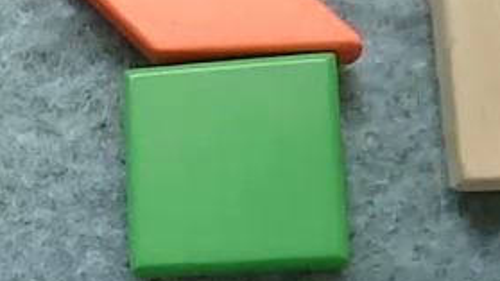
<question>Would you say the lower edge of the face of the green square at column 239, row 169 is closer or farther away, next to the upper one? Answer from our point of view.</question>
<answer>closer</answer>
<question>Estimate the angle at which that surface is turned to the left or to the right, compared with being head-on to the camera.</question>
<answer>to the left by 2 degrees</answer>
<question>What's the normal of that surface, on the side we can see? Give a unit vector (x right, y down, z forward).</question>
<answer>(-0.01, -0.28, -0.96)</answer>
